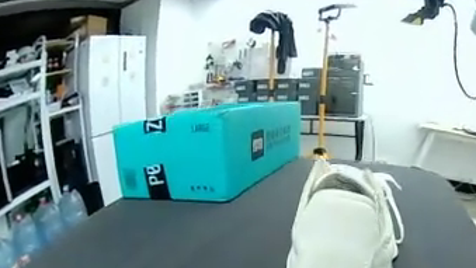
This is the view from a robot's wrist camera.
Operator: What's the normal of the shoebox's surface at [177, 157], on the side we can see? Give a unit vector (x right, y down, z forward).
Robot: x=-0.47, y=0.14, z=-0.87
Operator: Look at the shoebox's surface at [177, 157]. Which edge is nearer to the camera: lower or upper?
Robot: Upper.
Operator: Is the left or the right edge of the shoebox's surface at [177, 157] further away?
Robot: Left.
